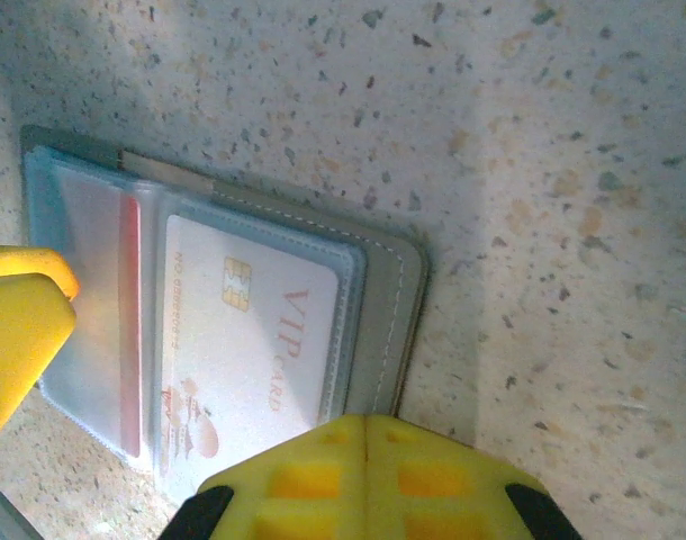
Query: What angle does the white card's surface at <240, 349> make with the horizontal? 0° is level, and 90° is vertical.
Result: 1 degree
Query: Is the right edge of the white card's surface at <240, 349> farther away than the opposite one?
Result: nope
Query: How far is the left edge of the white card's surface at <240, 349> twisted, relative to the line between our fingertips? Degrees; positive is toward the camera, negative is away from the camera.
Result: -32
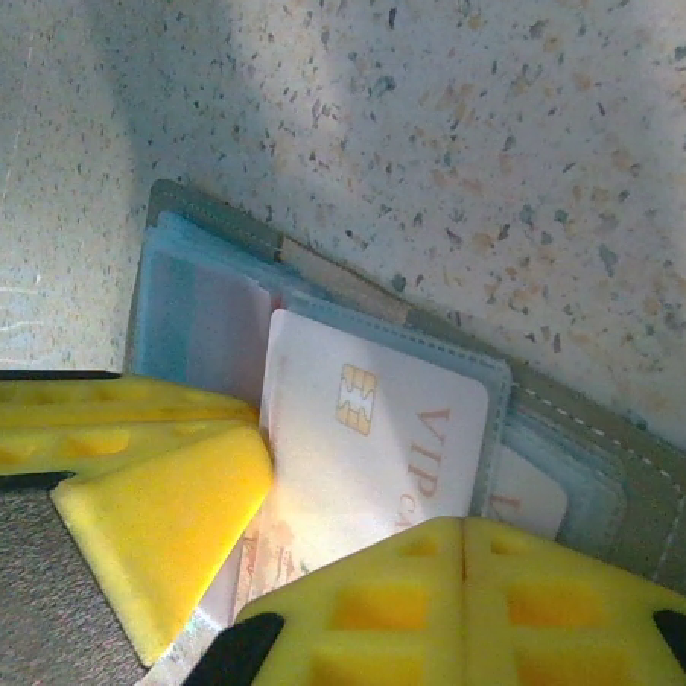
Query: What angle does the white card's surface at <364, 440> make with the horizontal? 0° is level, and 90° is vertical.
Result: 5 degrees
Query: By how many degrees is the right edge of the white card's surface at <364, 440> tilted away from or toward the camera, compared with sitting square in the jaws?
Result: 35 degrees toward
